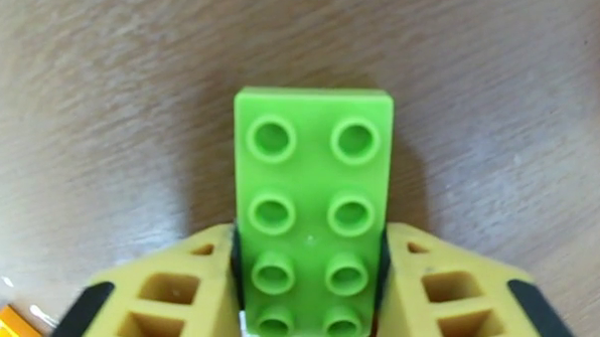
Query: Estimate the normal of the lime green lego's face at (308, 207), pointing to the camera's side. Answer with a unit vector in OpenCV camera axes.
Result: (-0.02, 0.31, -0.95)
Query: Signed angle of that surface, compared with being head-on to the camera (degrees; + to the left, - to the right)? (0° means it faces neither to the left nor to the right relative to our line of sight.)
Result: 0
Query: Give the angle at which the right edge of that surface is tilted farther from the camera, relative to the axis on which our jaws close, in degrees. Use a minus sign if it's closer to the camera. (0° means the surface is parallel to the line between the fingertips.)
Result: 2
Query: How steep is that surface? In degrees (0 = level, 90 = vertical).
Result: 2 degrees
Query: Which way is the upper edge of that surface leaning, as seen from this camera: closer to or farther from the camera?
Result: closer
